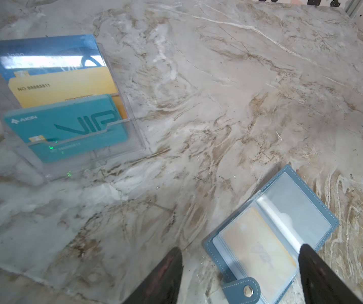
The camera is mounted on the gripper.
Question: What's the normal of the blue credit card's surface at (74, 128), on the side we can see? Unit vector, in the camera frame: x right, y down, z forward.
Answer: (0.27, 0.45, -0.85)

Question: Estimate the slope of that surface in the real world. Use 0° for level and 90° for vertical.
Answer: 57 deg

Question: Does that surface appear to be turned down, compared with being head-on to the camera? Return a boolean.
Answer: true

